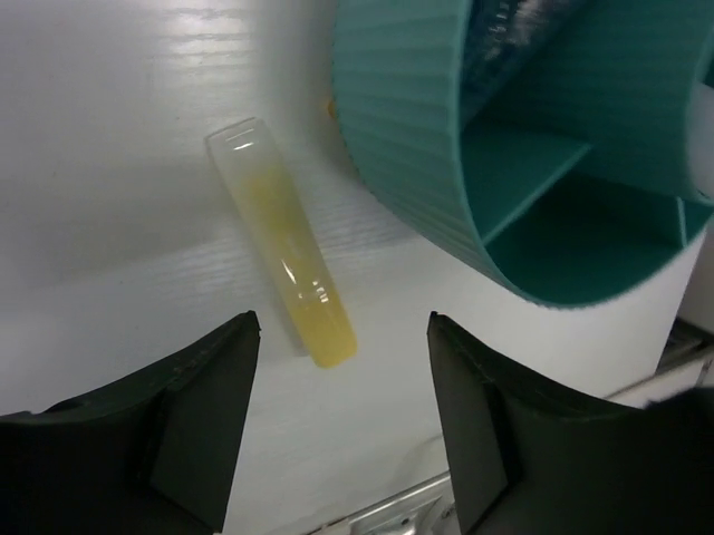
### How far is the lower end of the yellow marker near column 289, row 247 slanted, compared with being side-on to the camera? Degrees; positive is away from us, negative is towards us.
25

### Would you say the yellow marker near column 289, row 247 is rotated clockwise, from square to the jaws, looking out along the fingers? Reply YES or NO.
NO

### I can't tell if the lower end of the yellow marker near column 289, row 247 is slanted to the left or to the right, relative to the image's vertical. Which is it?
Right.

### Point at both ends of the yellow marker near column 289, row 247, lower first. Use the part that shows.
column 340, row 362 and column 235, row 124

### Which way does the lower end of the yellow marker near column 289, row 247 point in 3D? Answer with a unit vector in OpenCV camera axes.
(0.30, 0.82, 0.48)

